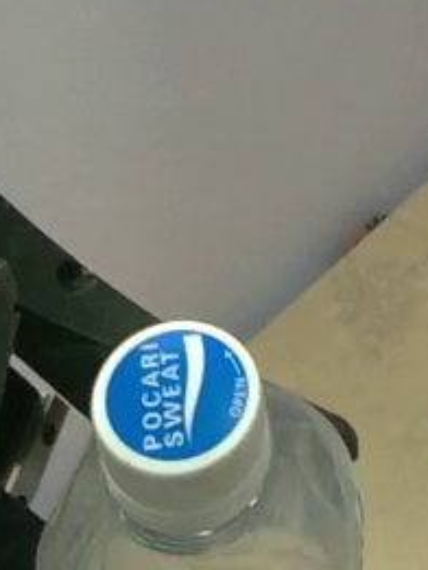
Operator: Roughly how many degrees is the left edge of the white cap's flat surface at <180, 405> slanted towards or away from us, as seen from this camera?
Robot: 8° away
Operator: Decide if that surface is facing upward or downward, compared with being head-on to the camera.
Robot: up
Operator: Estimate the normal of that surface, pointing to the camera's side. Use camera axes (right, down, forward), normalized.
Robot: (-0.10, -0.45, -0.89)
